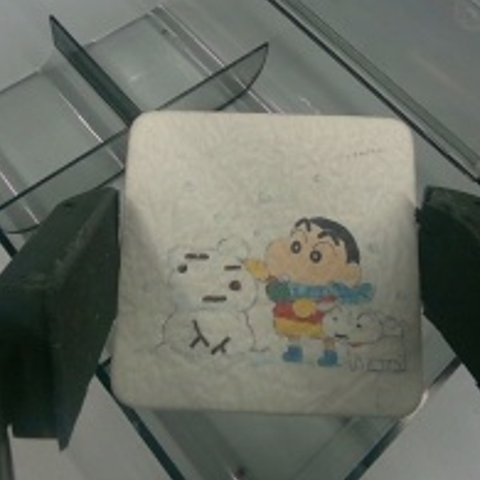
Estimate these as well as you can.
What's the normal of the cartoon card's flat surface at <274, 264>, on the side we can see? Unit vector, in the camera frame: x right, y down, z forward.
(-0.02, -0.17, -0.98)

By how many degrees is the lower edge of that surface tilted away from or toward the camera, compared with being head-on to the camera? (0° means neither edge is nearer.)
7° toward

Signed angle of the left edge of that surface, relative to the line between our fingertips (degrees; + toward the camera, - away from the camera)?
-3

